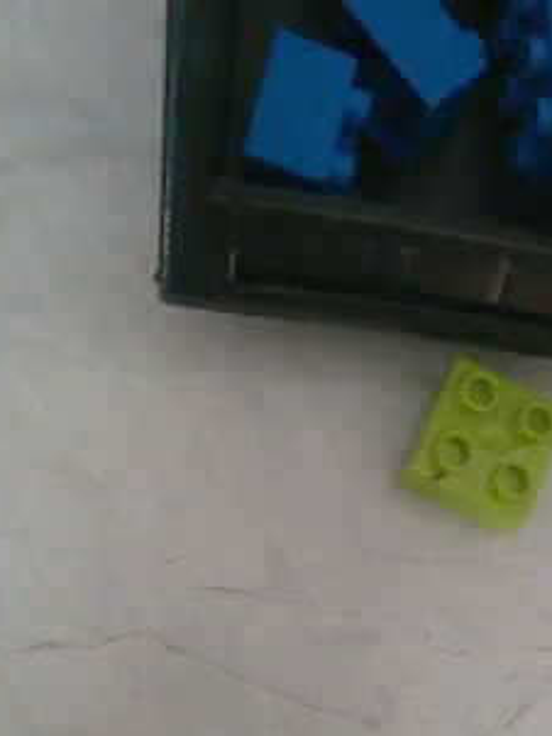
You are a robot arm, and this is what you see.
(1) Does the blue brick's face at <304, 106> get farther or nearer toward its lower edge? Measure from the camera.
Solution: Nearer
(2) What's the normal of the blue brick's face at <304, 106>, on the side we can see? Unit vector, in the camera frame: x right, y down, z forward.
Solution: [0.14, -0.28, -0.95]
